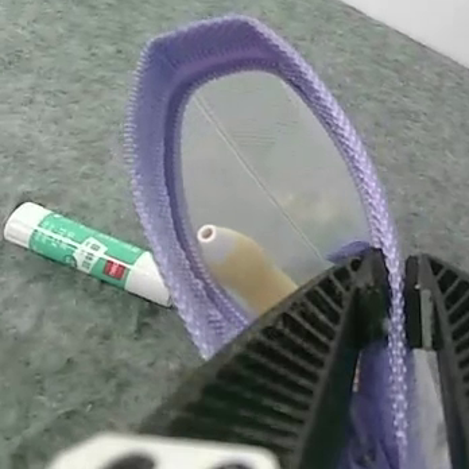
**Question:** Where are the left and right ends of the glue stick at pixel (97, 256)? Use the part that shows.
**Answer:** (9, 215) and (179, 293)

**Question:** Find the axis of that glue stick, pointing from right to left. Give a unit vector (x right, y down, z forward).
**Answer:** (-0.88, -0.45, 0.14)

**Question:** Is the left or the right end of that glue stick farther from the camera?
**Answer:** The left end.

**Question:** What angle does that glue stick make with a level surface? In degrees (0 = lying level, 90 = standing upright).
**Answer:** 4°.

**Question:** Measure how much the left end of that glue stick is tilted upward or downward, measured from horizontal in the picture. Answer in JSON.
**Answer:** {"direction": "up", "degrees": 25}

